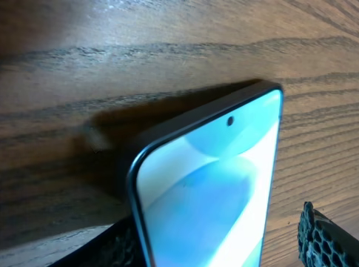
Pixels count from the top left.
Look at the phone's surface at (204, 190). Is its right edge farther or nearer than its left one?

Farther.

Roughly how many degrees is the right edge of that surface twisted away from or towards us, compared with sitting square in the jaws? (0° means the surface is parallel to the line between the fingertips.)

Away by 44 degrees.

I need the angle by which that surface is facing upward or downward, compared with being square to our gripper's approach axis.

Down by 1 degree.

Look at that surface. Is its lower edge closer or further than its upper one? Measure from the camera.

Further.

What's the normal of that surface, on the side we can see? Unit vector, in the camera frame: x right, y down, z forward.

x=0.54, y=0.34, z=-0.77

